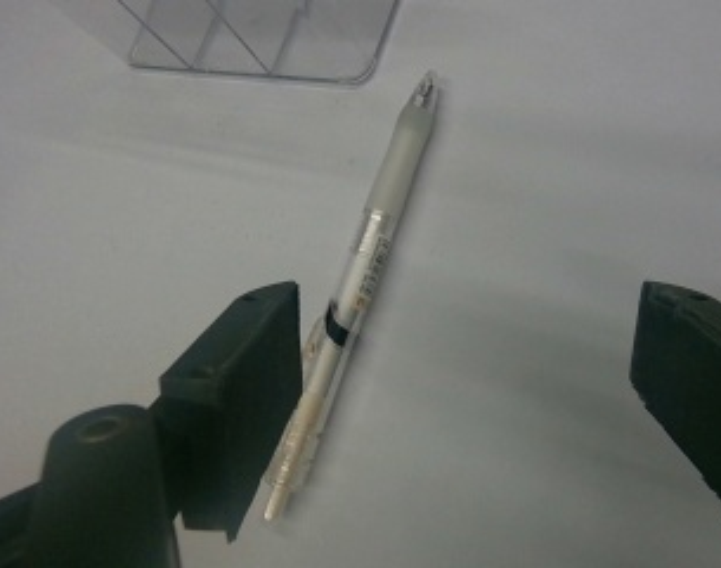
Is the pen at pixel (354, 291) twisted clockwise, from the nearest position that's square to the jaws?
Yes.

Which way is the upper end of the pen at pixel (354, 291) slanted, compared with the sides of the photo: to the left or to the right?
To the right.

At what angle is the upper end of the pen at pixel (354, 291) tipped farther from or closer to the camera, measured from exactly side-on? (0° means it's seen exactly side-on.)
7 degrees farther from the camera.

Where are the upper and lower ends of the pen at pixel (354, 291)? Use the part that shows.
(432, 72) and (272, 520)

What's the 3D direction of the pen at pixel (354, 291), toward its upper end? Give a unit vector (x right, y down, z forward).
x=0.33, y=-0.94, z=0.12

